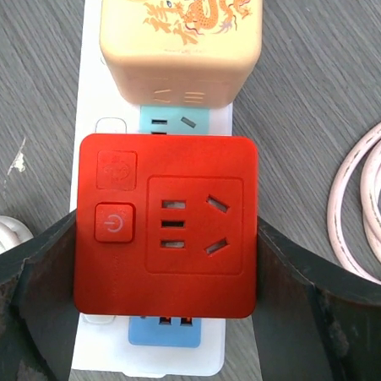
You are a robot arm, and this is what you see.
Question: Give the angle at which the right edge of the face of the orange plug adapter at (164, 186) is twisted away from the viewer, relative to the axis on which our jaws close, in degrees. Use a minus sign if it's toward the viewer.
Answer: 0

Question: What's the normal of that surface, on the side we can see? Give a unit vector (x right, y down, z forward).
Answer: [0.04, -0.04, -1.00]

